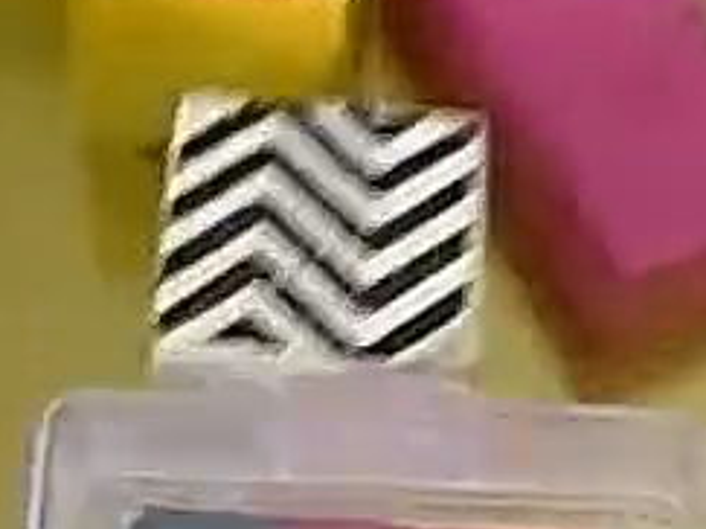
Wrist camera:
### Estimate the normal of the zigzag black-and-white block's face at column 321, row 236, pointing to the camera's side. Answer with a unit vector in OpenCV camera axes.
[0.03, -0.61, -0.79]

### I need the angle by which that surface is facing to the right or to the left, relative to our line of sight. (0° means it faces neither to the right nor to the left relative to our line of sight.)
Right by 1°

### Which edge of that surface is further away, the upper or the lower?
Upper

